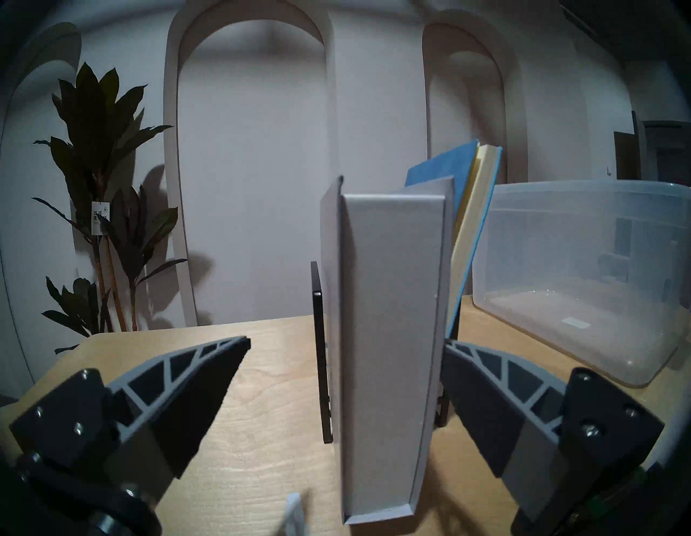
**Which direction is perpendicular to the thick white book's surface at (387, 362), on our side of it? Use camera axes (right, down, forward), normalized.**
(0.13, 0.18, -0.97)

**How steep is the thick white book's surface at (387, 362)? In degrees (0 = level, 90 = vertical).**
89°

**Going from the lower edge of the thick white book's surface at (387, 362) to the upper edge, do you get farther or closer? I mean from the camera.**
closer

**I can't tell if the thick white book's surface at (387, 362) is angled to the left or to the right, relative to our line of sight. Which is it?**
to the right

